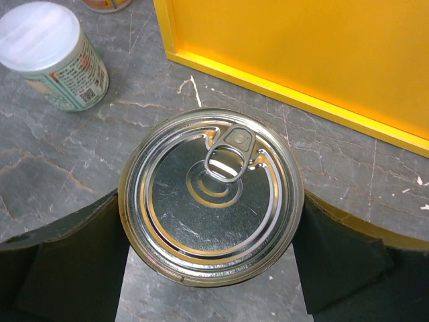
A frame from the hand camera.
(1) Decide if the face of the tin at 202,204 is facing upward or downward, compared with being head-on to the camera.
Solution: up
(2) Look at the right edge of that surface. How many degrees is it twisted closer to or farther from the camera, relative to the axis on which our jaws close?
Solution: closer by 1°
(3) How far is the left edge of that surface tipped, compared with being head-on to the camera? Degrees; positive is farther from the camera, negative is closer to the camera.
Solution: 3
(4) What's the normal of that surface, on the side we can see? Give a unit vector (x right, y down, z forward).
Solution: (-0.02, -0.37, -0.93)
